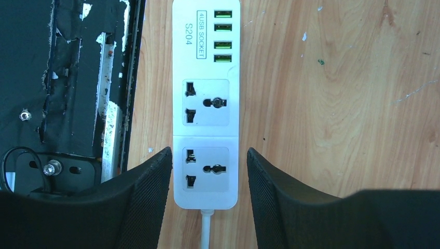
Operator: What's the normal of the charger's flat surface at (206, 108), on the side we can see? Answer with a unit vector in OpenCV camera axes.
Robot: (-0.01, 0.08, -1.00)
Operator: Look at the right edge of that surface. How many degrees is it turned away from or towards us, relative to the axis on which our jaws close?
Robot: Towards by 1°
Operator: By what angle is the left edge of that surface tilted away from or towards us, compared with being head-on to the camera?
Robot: Away by 4°
